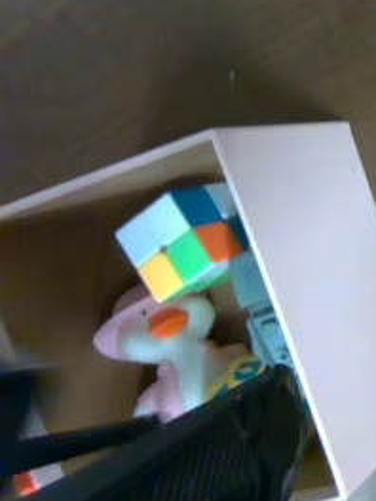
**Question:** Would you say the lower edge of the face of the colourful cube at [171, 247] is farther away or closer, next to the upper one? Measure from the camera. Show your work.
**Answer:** Normal (right, down, forward): (-0.67, 0.20, -0.71)
Result: farther away

